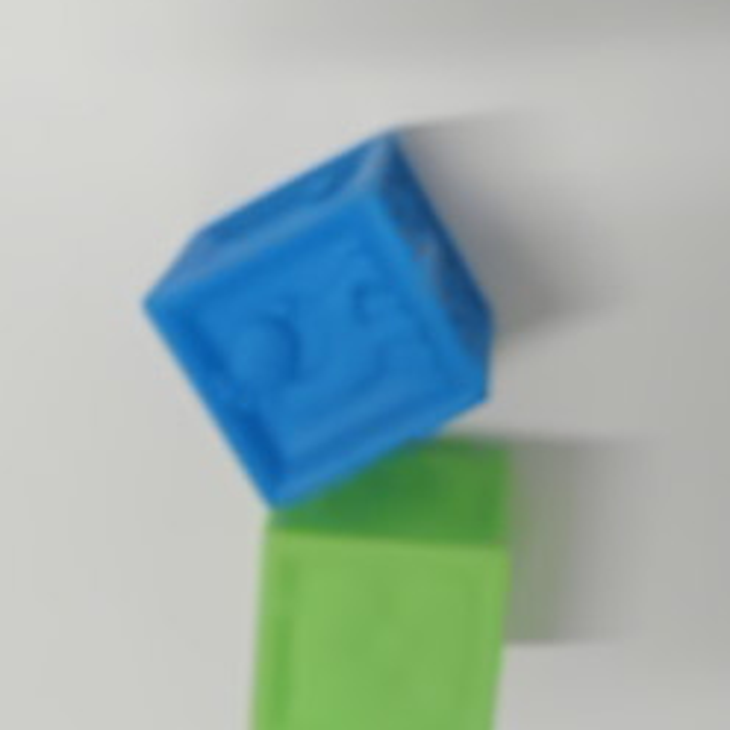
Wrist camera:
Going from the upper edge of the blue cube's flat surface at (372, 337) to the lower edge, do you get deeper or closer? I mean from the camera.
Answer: deeper
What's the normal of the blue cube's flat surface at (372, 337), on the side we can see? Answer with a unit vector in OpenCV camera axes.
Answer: (-0.11, 0.38, -0.92)
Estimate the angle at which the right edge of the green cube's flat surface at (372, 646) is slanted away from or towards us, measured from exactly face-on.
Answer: towards by 6°
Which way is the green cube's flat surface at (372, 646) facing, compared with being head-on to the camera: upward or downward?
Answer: down
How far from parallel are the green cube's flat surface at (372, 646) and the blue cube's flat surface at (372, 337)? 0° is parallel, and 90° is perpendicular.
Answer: 3°
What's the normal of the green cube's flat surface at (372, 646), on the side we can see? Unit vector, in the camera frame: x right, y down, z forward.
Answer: (-0.10, 0.33, -0.94)
